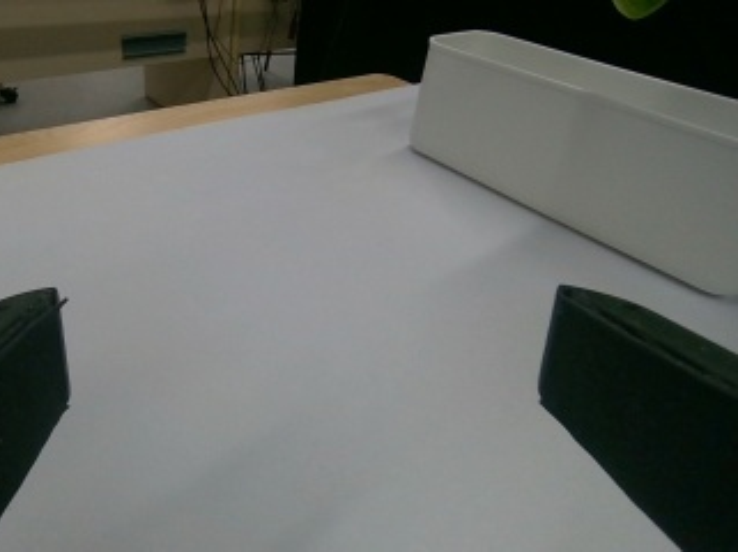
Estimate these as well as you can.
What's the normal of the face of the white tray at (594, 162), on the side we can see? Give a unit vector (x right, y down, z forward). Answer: x=-0.65, y=0.36, z=-0.67
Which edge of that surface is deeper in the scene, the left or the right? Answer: Left.
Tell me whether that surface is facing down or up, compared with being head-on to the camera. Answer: Down.
